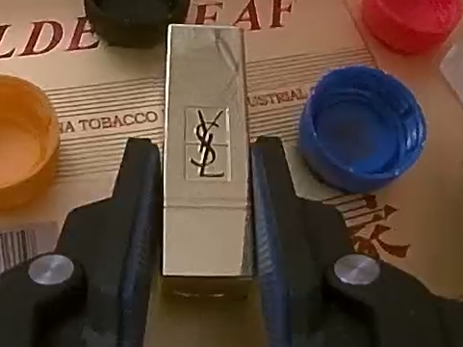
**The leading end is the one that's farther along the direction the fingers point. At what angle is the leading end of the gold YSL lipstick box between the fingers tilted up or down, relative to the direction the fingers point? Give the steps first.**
Ends: upper (202, 24); lower (210, 295)
Axis, lower to upper (right, down, forward): [-0.05, -0.95, 0.32]
Fingers: [-0.05, -0.53, 0.85]
Result: 39° up

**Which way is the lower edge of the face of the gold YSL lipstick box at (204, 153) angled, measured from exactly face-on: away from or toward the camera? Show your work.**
Normal (right, down, forward): [0.06, -0.33, -0.94]
Result: Toward the camera

